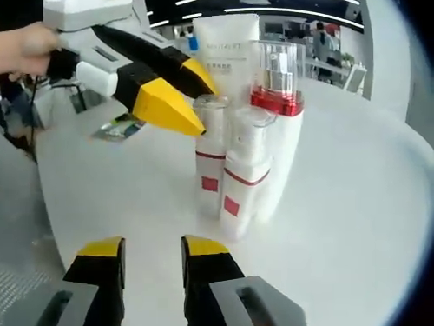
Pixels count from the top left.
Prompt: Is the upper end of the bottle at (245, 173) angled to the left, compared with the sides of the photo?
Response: no

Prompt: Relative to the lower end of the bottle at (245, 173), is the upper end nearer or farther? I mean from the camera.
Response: nearer

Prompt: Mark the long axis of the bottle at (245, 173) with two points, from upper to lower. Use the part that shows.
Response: (252, 106) and (230, 239)

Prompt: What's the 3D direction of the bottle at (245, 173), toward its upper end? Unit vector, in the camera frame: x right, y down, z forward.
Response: (0.05, -0.86, -0.51)

